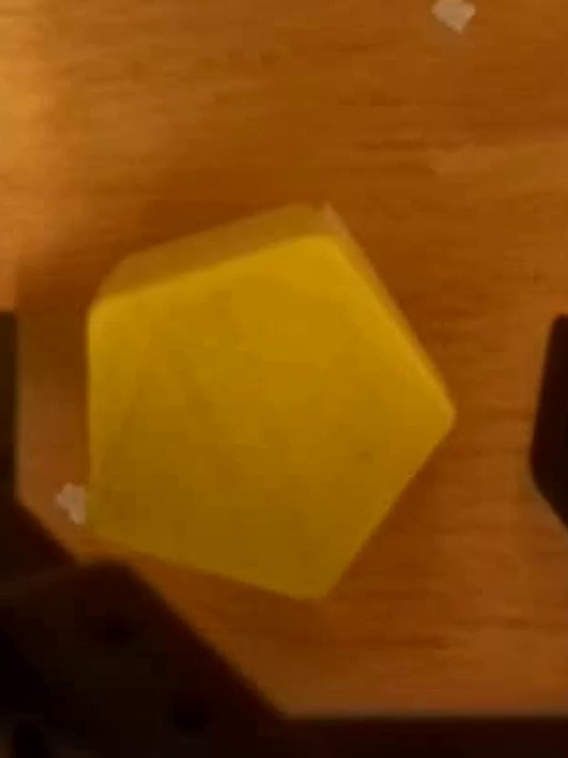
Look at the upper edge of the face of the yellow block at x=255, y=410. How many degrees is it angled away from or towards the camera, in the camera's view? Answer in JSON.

{"direction": "towards", "degrees": 23}

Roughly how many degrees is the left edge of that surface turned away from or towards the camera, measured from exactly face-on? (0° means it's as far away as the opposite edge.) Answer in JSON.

{"direction": "none", "degrees": 0}

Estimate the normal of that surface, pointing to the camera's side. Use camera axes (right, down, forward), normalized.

(0.02, 0.37, -0.93)

